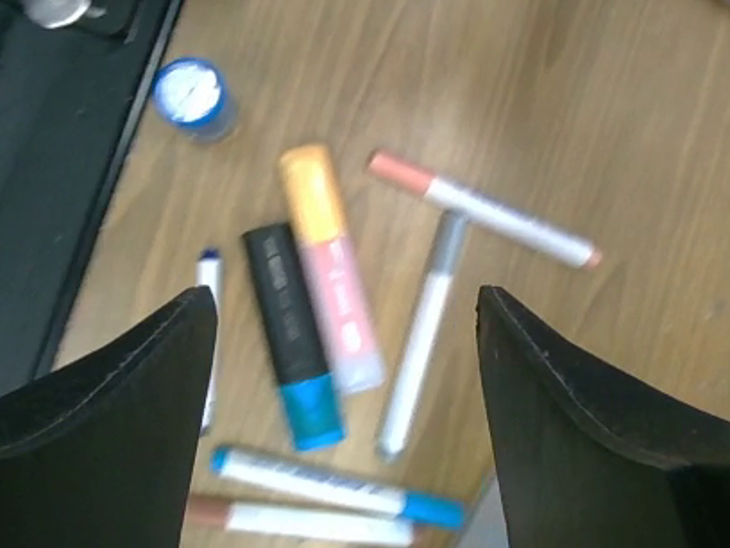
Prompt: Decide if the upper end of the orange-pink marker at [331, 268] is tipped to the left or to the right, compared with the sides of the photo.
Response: Left

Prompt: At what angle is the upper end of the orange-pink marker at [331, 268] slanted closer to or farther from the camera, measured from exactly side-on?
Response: 7° closer

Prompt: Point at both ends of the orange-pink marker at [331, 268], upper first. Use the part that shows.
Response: [299, 147] and [363, 392]

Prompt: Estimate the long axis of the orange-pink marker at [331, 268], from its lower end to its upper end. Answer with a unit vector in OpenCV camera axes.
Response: x=-0.25, y=-0.96, z=-0.14

